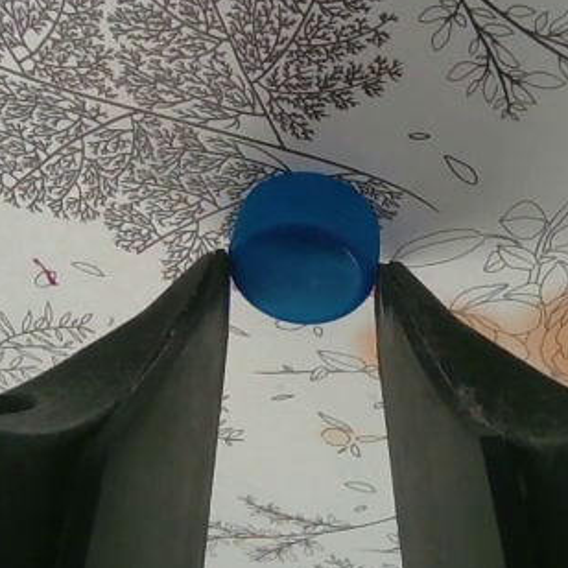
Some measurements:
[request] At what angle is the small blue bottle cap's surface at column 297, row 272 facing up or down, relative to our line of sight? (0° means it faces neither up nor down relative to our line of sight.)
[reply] Down by 36°
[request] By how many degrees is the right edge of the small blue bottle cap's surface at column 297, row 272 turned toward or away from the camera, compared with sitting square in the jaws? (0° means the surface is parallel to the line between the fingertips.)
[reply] Toward the camera by 4°
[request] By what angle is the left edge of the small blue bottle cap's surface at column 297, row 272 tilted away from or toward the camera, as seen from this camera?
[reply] Away from the camera by 7°
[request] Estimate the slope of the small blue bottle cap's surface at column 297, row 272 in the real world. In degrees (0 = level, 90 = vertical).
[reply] 7°
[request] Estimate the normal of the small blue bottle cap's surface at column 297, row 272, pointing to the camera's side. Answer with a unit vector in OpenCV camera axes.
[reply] [-0.11, 0.60, -0.79]
